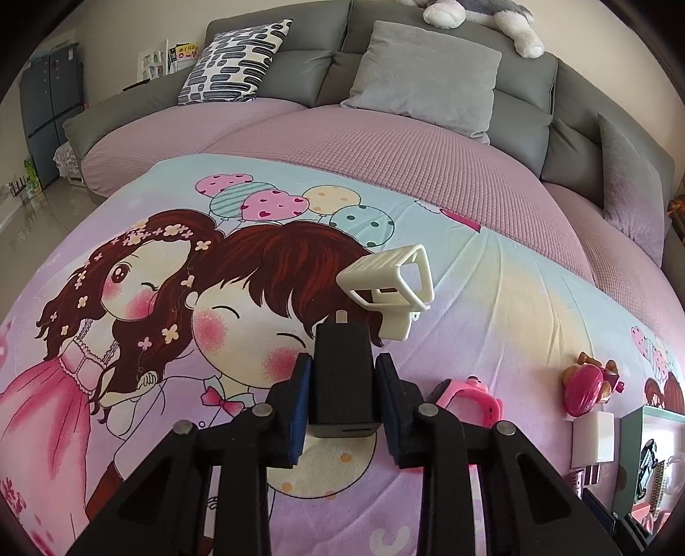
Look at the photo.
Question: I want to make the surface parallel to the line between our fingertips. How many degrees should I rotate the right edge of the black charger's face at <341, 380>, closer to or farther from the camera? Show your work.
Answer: Normal (right, down, forward): [0.04, -0.72, -0.70]
Line between the fingertips: [1.00, 0.01, 0.02]
Result: turn it 1 degree closer to the camera

